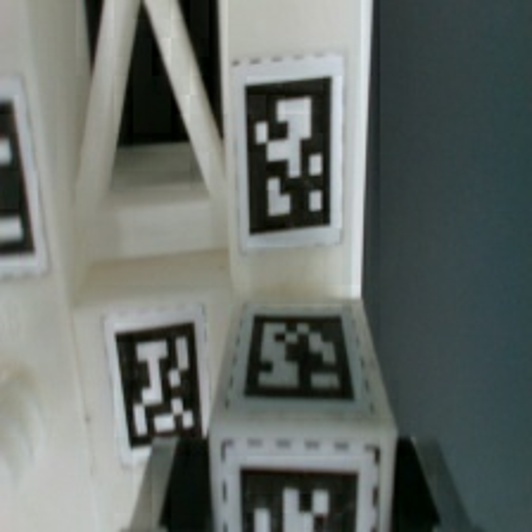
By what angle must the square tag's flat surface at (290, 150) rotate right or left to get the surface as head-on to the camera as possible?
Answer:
Turn it left by 6 degrees.
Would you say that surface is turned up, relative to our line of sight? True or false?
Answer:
False.
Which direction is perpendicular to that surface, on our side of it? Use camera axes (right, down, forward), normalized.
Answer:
(0.03, 0.36, -0.93)
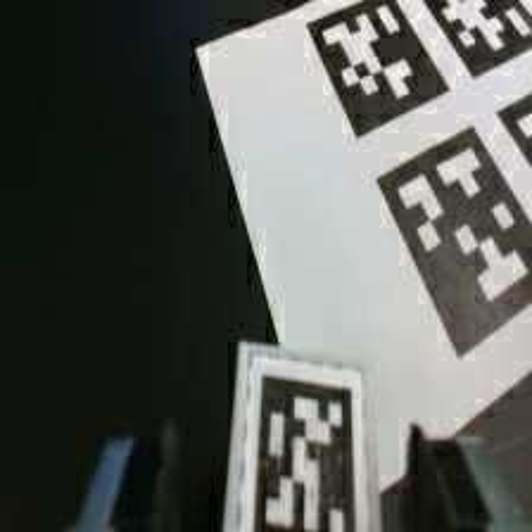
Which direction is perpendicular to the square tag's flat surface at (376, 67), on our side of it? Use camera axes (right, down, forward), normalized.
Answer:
(0.01, -0.60, -0.80)
